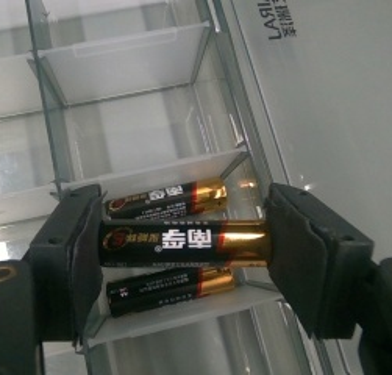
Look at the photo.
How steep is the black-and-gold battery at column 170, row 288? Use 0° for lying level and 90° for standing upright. 0 degrees
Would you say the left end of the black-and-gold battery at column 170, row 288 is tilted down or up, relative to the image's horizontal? Down
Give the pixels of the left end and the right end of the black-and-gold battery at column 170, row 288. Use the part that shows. column 107, row 298 and column 233, row 277
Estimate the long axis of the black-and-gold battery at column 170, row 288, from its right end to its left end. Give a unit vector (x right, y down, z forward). [-0.97, 0.15, -0.17]
